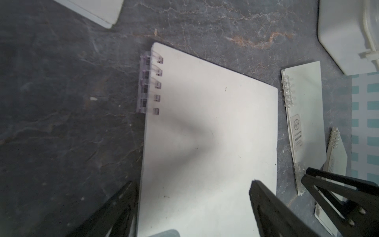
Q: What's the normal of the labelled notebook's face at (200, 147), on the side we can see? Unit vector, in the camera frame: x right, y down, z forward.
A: x=0.49, y=0.00, z=-0.87
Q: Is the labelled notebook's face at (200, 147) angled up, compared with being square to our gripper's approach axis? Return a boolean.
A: True
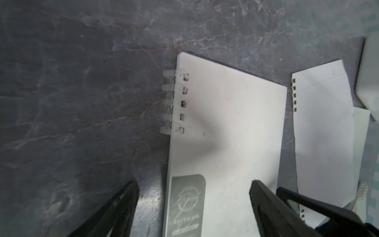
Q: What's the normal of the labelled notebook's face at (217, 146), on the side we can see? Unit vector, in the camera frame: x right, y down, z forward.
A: x=0.43, y=0.10, z=-0.90
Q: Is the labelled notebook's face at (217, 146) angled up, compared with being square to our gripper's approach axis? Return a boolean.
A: True
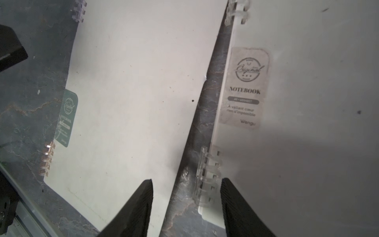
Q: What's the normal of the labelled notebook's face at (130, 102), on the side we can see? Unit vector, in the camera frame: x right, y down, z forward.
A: x=-0.32, y=-0.02, z=-0.95
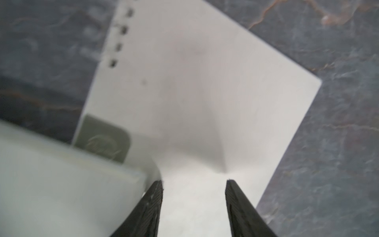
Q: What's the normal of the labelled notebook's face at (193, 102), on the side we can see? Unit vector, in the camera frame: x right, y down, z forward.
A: x=0.13, y=0.21, z=-0.97
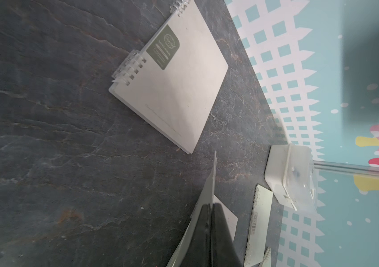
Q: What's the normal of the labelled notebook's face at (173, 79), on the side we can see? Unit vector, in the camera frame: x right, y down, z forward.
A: x=0.68, y=0.04, z=-0.73
